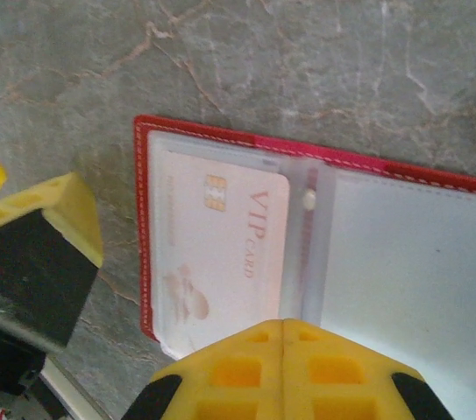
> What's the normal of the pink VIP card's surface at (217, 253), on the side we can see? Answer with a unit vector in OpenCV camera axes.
x=-0.64, y=0.20, z=-0.74
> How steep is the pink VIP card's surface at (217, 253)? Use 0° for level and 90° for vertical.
2°
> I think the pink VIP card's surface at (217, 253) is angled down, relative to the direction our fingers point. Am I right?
No
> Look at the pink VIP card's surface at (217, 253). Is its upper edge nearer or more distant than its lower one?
Nearer
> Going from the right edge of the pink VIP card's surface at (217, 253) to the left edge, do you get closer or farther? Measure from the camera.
Farther
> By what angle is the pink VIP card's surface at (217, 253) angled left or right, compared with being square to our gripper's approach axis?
33° left
